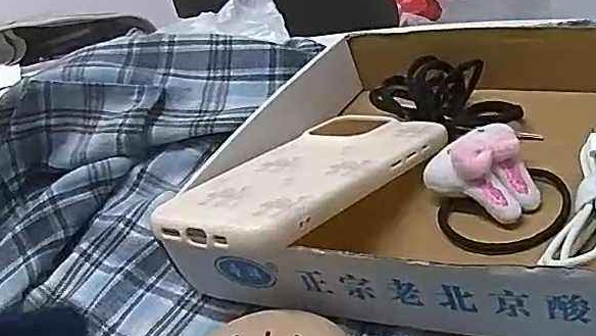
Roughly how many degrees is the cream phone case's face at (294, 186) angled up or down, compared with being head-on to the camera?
72 degrees up.
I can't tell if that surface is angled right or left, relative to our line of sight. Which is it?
Left.
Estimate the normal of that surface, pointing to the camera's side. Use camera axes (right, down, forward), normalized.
x=-0.14, y=-0.95, z=-0.28
